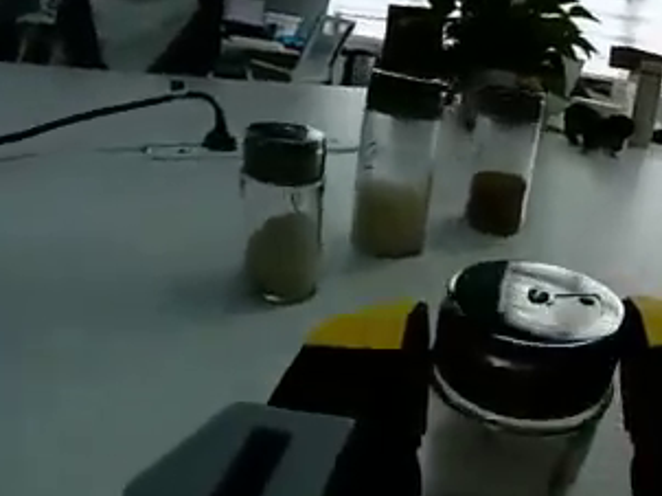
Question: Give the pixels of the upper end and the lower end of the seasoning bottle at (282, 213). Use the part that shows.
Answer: (286, 124) and (283, 302)

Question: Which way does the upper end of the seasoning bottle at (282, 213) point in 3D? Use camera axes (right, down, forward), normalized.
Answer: [0.05, -0.91, -0.40]

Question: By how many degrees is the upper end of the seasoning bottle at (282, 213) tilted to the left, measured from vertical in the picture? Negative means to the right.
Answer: -1

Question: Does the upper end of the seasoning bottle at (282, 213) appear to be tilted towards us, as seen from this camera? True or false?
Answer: true

